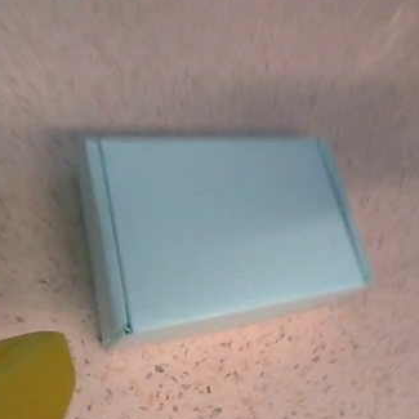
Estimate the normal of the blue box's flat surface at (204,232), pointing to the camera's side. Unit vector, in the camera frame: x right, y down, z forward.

x=0.34, y=-0.40, z=-0.85

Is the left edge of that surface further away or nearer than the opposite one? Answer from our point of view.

nearer

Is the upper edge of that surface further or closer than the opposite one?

further

